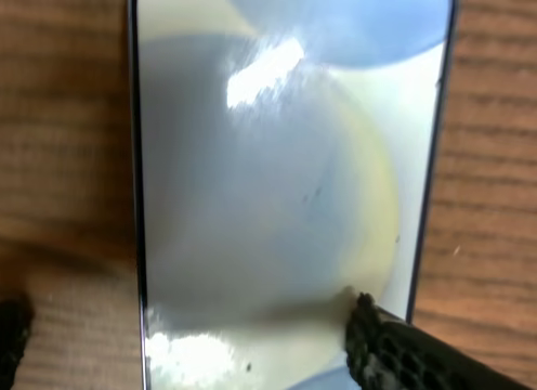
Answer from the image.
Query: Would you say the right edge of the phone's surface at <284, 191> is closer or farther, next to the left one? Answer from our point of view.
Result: Farther.
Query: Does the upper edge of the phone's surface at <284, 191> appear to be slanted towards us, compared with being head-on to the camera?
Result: Yes.
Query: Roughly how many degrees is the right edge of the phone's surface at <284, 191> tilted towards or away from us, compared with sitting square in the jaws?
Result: Away by 3 degrees.
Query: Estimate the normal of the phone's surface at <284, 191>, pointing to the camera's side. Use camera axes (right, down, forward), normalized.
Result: x=0.26, y=0.23, z=-0.94
